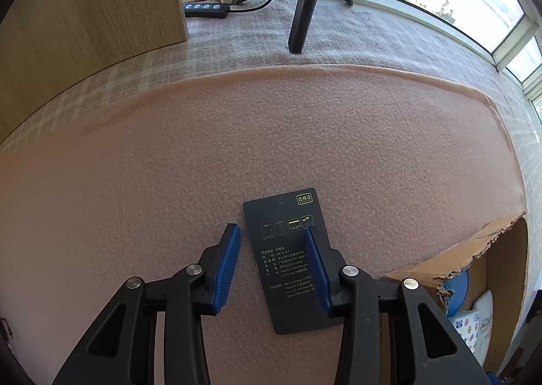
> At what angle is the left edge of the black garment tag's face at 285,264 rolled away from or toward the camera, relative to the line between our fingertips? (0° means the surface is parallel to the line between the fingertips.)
toward by 3°
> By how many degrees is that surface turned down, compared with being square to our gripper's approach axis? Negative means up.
-32
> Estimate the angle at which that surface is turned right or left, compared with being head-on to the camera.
right by 7°
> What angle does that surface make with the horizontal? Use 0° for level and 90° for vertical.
1°
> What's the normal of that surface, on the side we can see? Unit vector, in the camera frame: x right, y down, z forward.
x=0.06, y=-0.22, z=-0.97
